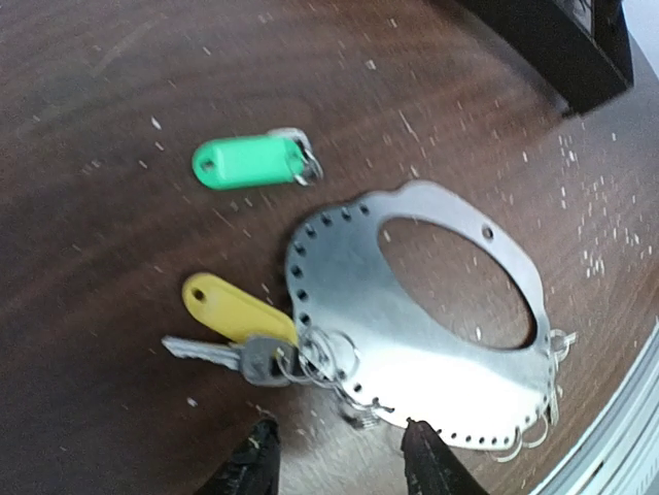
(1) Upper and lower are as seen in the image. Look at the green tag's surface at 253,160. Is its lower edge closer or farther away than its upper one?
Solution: closer
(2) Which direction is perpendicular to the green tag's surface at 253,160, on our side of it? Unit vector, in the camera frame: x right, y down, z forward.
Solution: (0.26, -0.18, -0.95)
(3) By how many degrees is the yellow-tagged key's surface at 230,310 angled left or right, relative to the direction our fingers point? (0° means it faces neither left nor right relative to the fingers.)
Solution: left by 2 degrees
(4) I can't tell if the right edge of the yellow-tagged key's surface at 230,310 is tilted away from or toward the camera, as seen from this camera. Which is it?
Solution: toward the camera
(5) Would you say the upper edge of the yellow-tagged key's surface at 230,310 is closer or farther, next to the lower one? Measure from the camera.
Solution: closer
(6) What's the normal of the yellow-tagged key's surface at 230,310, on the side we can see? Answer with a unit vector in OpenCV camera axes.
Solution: (-0.08, 0.24, -0.97)
